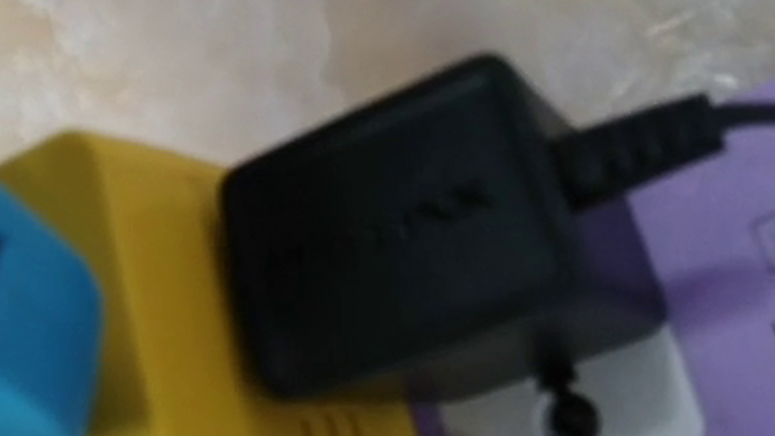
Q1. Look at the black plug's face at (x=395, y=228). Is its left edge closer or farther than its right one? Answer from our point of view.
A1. Farther

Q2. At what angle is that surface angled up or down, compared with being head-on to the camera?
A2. Up by 12°

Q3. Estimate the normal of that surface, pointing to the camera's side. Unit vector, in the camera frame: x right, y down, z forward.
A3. x=-0.37, y=-0.20, z=-0.91

